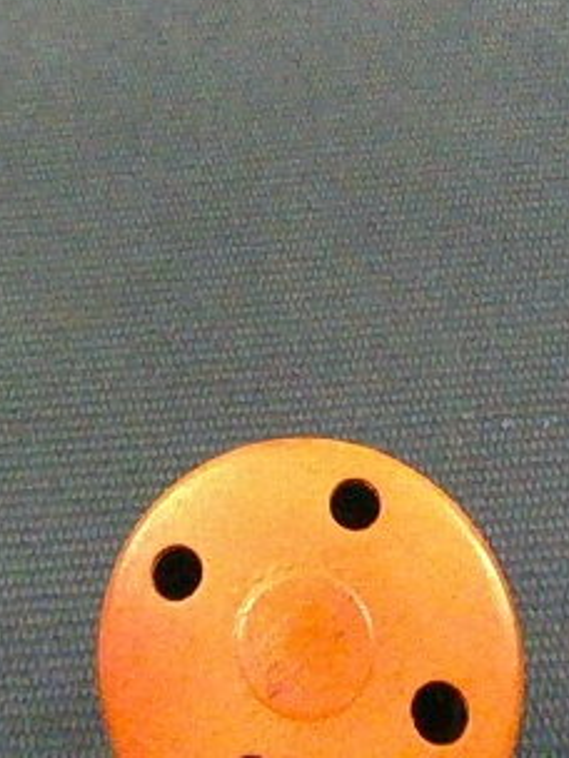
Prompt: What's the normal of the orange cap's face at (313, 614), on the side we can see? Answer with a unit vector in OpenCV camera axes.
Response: x=-0.03, y=-0.38, z=-0.92

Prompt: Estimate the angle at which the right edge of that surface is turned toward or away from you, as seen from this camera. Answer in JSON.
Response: {"direction": "none", "degrees": 0}

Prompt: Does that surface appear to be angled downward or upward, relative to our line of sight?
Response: up

